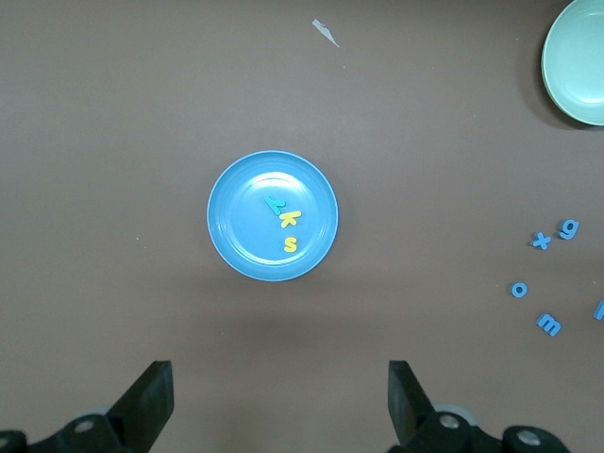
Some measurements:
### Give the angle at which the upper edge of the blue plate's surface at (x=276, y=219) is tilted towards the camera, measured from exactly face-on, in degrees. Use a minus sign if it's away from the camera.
4

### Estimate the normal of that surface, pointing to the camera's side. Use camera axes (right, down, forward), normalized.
(0.04, 0.08, -1.00)

